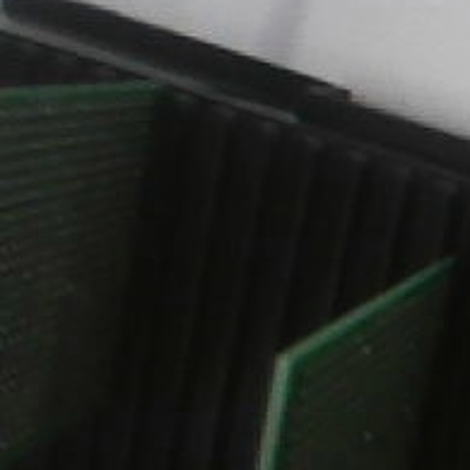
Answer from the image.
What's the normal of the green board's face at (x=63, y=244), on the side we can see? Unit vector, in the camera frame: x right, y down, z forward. (0.88, 0.18, -0.44)
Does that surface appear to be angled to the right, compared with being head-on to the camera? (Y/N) Y
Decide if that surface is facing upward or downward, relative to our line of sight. down
